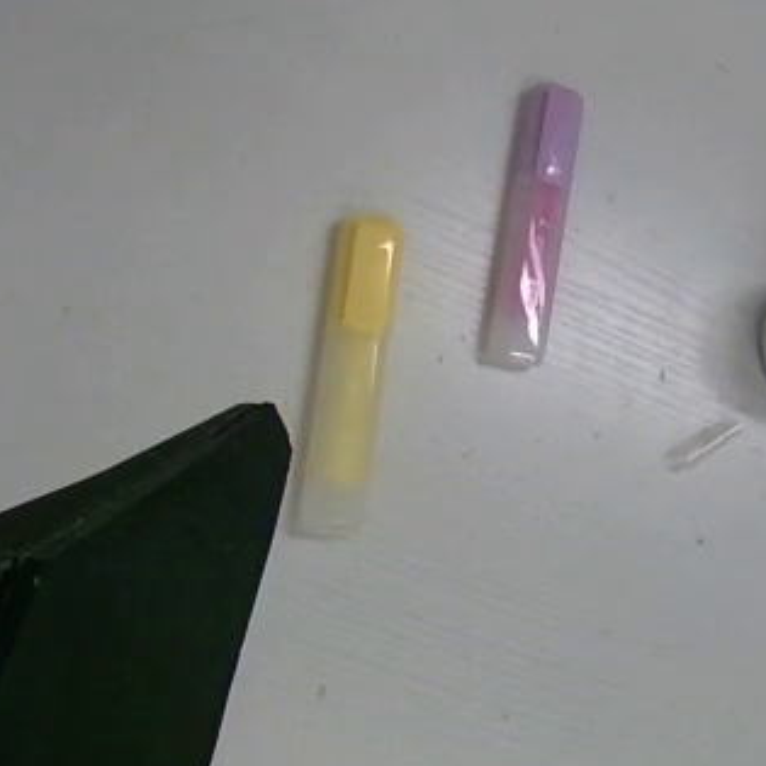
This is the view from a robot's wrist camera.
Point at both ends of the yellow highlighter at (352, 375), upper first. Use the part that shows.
(375, 216) and (328, 538)
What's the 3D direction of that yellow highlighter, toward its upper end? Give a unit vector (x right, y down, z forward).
[0.13, -0.99, 0.04]
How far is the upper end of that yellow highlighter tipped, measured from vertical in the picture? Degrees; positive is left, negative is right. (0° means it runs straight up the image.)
-8
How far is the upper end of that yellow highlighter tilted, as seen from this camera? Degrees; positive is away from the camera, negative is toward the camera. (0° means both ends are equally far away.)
3
